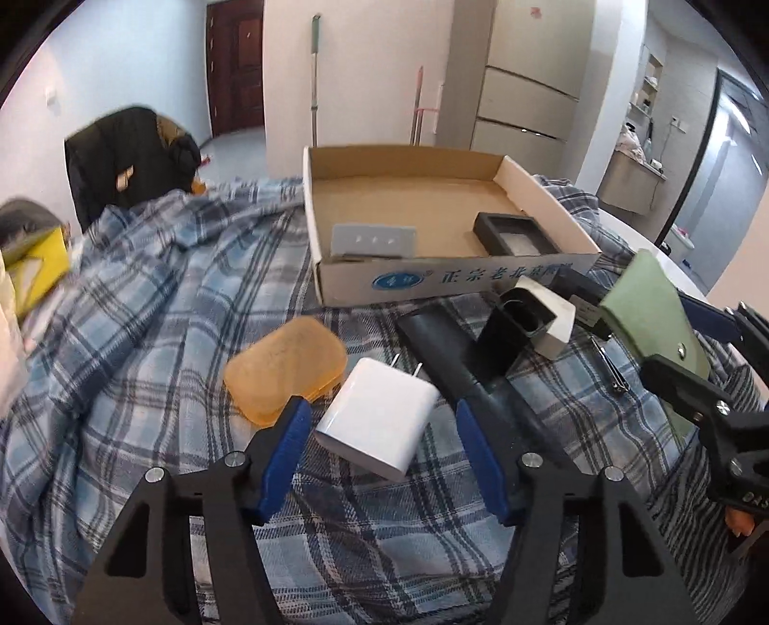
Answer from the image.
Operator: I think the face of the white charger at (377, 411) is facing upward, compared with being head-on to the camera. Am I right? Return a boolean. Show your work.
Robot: Normal (right, down, forward): [0.09, -0.69, -0.72]
Result: true
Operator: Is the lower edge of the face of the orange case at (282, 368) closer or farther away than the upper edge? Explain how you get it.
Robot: Normal (right, down, forward): [0.16, -0.63, -0.76]
Result: closer
